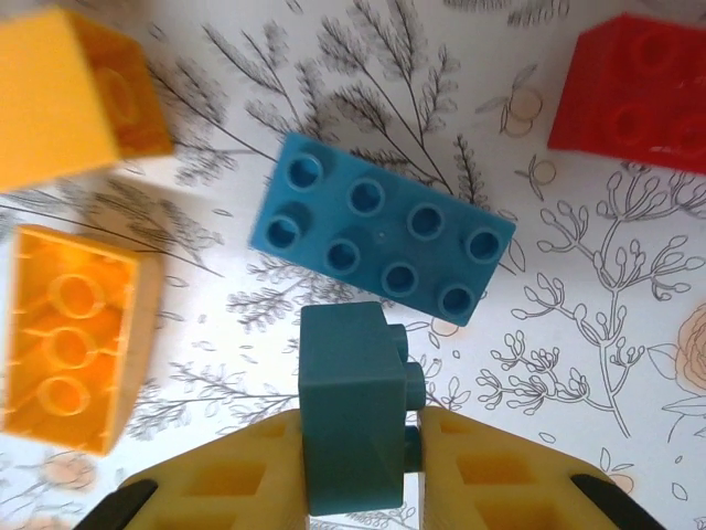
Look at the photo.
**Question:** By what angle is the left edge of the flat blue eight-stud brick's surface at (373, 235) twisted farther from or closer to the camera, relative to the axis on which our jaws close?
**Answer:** 0°

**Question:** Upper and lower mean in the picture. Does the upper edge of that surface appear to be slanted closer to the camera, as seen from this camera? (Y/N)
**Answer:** Y

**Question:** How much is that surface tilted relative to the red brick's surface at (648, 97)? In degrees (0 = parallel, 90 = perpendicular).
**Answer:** 5°

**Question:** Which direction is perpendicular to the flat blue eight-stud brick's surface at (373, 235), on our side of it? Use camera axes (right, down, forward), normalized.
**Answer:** [-0.01, 0.23, -0.97]

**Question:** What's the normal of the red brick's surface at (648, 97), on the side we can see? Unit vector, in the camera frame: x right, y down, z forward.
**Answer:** [-0.09, 0.27, -0.96]

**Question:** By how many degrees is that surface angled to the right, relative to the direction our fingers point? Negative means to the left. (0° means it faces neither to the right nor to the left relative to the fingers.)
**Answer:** -5

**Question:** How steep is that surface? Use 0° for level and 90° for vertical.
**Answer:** 5°

